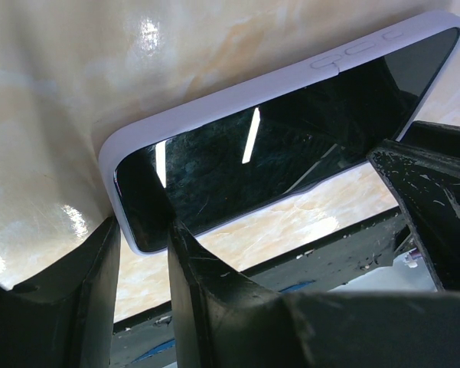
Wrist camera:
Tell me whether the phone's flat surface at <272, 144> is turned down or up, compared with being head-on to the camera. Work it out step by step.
Normal (right, down, forward): [0.50, 0.69, -0.52]
Result: down
